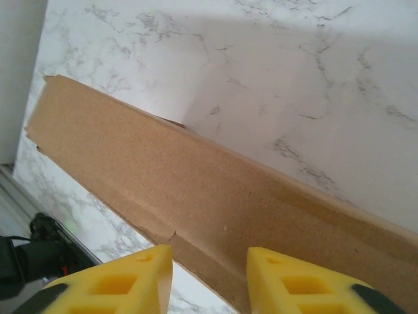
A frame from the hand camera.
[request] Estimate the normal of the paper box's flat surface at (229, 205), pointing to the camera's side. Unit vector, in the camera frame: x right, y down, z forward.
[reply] (-0.45, -0.17, -0.87)
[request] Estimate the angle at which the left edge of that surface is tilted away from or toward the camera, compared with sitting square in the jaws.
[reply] 26° away from the camera
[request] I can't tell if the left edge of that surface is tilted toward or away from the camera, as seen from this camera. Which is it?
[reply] away from the camera
